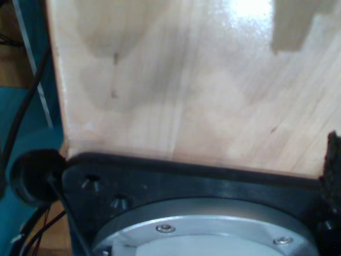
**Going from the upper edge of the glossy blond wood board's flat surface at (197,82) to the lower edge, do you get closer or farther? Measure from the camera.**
Farther.

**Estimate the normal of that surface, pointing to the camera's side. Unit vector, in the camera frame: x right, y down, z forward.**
[-0.03, 0.68, -0.73]

